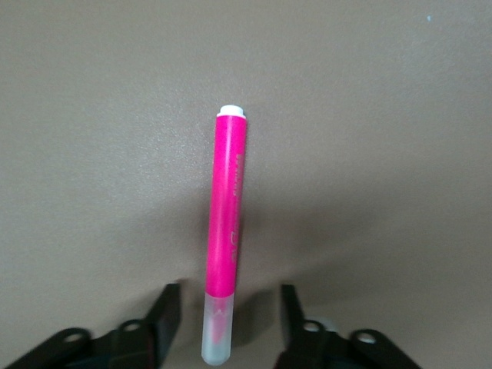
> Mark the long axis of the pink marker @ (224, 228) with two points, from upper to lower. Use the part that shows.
(233, 105) and (214, 364)
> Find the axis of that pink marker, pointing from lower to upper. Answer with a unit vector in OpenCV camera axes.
x=0.08, y=-1.00, z=-0.06
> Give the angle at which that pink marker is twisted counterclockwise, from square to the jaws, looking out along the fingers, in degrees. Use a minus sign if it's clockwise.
-6
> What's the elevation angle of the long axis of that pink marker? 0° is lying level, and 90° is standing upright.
3°
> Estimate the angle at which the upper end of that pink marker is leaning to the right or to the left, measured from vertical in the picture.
right by 4°
